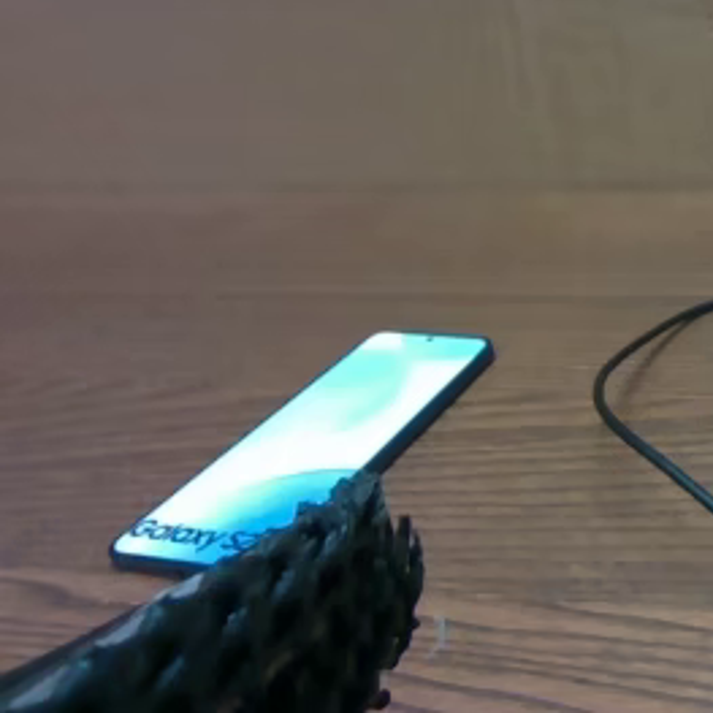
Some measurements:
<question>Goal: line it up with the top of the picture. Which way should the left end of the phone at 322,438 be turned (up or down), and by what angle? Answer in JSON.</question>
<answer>{"turn": "up", "degrees": 36}</answer>
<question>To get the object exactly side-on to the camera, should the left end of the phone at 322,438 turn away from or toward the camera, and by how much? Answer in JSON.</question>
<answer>{"turn": "away", "degrees": 25}</answer>
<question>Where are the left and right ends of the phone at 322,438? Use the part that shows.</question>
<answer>129,579 and 475,325</answer>
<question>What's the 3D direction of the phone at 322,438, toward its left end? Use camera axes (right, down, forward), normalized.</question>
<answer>x=-0.71, y=0.53, z=-0.47</answer>
